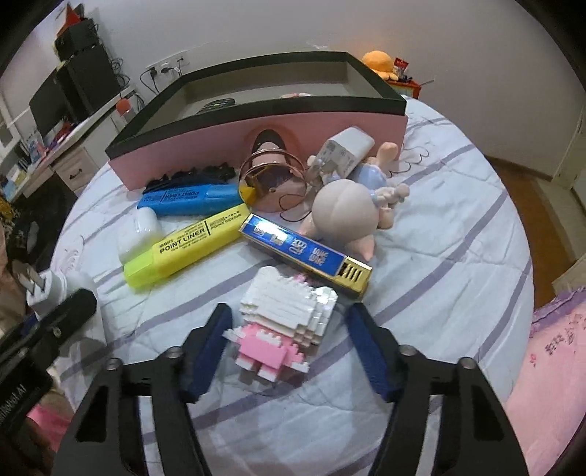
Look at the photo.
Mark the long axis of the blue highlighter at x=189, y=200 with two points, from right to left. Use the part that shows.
x=243, y=197 and x=137, y=205
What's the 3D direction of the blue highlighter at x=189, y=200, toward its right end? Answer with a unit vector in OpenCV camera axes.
x=0.99, y=0.02, z=-0.10
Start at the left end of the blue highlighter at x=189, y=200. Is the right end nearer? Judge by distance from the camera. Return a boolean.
True
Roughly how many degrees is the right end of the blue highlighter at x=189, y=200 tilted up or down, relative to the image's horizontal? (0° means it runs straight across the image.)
Up by 5°
